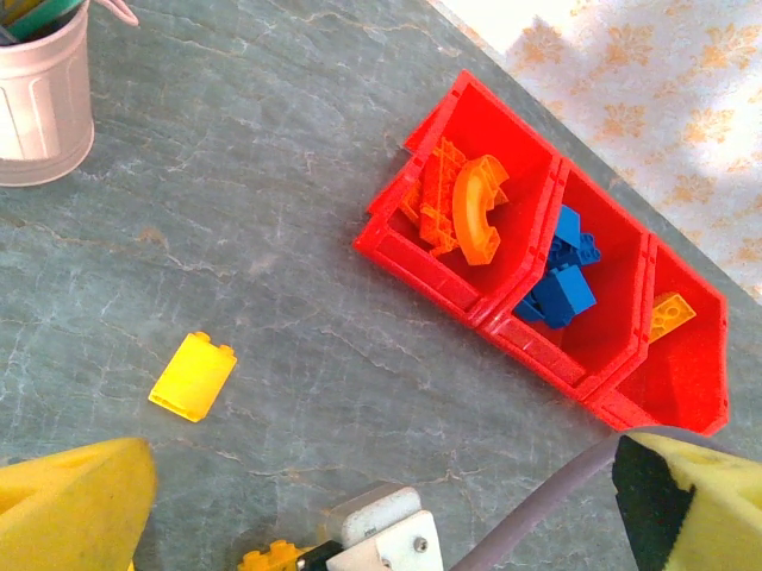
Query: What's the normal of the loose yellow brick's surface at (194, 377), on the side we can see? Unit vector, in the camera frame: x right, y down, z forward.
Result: (0.48, -0.30, -0.82)
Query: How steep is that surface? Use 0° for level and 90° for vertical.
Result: 1°.
